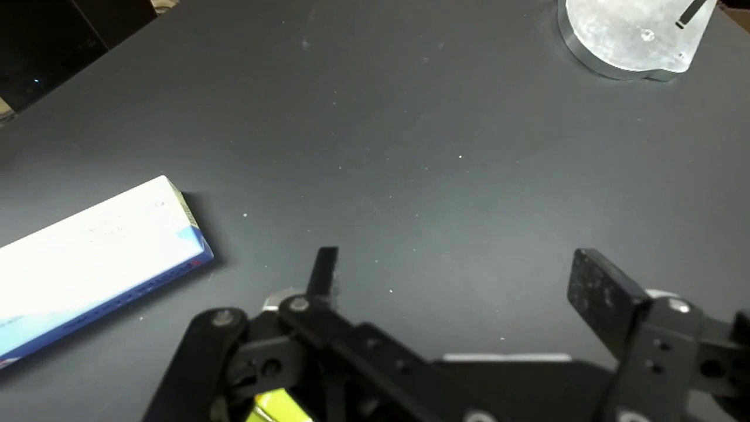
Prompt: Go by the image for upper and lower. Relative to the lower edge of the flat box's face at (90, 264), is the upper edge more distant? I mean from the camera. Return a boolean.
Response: True

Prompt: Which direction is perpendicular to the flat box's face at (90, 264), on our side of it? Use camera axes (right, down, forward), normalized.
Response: (0.15, -0.24, -0.96)

